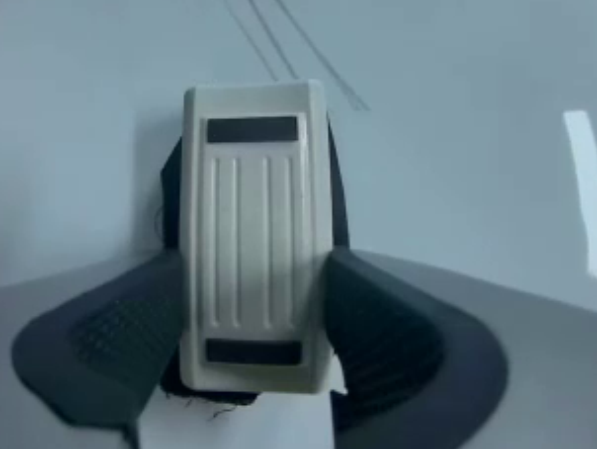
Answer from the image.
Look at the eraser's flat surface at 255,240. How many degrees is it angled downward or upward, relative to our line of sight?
Downward by 8 degrees.
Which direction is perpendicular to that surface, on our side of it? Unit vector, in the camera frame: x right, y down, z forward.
[0.07, 0.08, -0.99]
